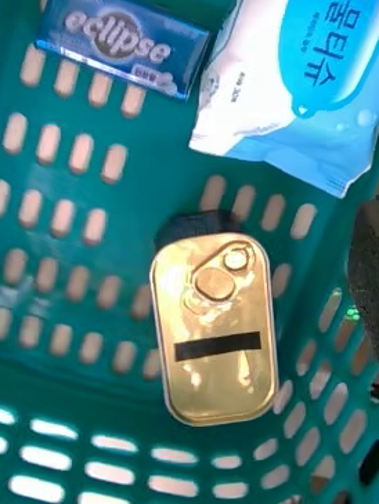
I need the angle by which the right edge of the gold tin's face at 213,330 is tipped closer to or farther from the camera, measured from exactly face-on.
7 deg farther
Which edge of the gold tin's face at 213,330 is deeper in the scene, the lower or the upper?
lower
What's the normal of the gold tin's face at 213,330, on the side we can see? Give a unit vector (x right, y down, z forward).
[0.06, 0.36, -0.93]
